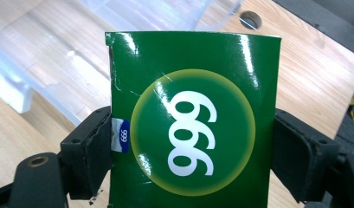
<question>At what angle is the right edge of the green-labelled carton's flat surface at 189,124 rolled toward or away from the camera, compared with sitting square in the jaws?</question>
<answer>2 degrees toward the camera</answer>
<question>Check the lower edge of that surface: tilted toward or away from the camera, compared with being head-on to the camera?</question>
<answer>Away from the camera</answer>
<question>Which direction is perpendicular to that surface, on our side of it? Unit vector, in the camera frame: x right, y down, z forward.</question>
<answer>(0.01, 0.11, -0.99)</answer>
